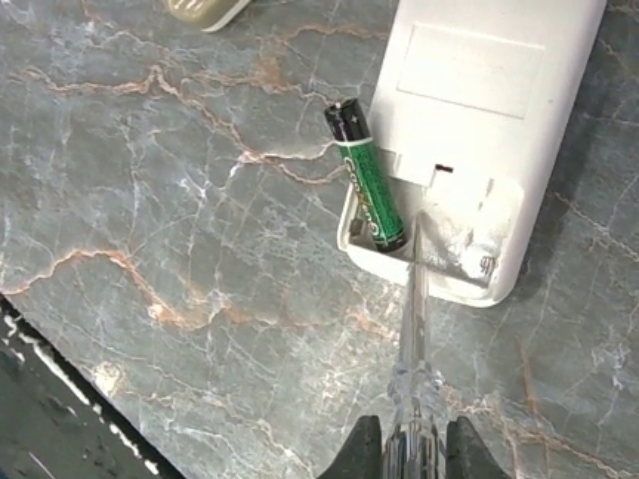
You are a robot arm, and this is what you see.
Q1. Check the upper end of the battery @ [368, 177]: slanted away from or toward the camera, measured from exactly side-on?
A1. Toward.

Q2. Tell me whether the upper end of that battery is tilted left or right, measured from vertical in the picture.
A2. Left.

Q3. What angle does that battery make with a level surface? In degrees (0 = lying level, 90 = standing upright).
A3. 26 degrees.

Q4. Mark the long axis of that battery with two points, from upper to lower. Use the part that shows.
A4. [339, 101] and [395, 250]

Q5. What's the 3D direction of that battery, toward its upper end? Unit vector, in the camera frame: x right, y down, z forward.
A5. x=-0.38, y=-0.90, z=-0.23

